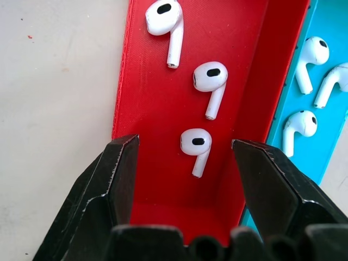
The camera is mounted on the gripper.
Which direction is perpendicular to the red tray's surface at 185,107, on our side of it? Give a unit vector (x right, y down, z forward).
[0.14, 0.27, -0.95]
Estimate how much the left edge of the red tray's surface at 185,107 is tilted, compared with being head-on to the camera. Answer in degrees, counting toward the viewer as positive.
11
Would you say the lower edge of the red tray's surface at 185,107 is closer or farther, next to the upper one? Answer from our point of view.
Farther.
